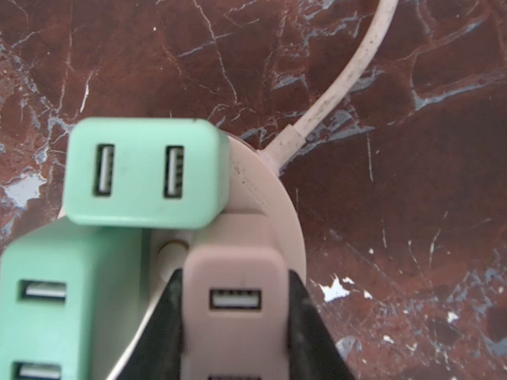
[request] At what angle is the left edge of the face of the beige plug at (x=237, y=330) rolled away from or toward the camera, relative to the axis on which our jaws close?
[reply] 0 degrees
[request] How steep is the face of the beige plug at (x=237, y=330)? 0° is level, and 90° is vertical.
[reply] 5 degrees
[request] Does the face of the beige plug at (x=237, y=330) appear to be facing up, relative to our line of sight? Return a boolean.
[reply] False
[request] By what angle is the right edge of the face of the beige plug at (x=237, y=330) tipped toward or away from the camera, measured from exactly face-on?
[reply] Away by 2 degrees
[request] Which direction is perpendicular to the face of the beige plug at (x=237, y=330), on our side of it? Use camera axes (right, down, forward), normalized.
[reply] x=0.09, y=0.16, z=-0.98
